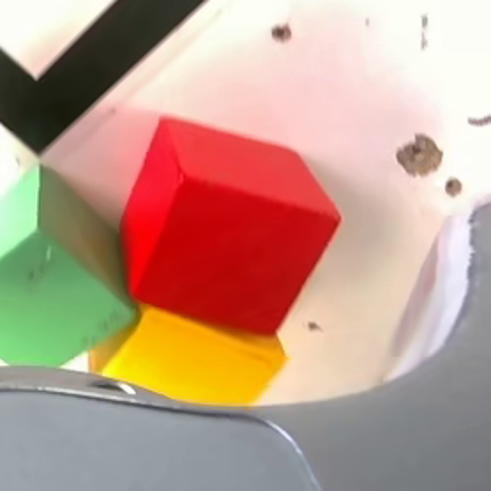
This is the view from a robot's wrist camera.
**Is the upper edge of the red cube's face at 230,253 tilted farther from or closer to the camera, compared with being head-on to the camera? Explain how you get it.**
Normal (right, down, forward): x=0.20, y=0.55, z=-0.81
Result: closer

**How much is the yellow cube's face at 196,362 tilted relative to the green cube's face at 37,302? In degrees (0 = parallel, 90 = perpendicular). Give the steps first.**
Normal (right, down, forward): x=0.21, y=0.50, z=-0.84
Other normal: x=0.21, y=0.54, z=-0.81
Result: 3°

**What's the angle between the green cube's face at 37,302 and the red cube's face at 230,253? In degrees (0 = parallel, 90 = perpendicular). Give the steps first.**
Normal (right, down, forward): x=0.21, y=0.54, z=-0.81
Other normal: x=0.20, y=0.55, z=-0.81
Result: 1°

